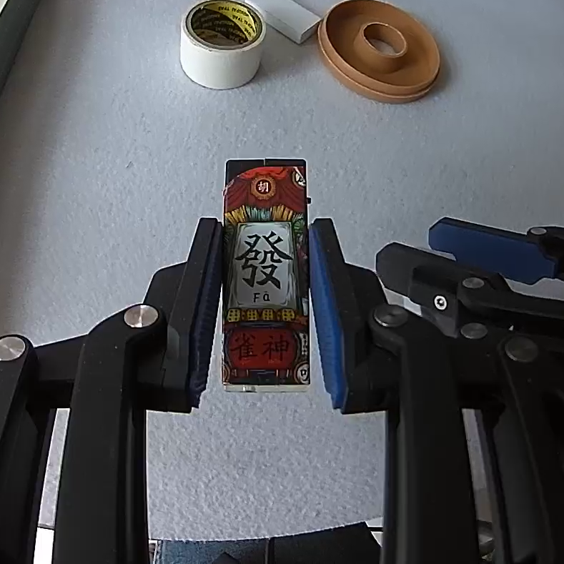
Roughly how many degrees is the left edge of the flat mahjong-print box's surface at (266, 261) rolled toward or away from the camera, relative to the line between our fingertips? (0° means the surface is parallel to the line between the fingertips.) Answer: 3 degrees away.
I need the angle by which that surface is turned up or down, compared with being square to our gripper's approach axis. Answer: 45 degrees up.
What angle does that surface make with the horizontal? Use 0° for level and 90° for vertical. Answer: 13 degrees.
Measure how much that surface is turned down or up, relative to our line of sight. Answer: 12 degrees up.
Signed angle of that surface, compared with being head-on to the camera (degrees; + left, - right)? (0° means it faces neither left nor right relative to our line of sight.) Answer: 1
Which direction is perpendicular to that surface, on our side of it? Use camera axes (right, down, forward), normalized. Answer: (0.01, -0.16, -0.99)
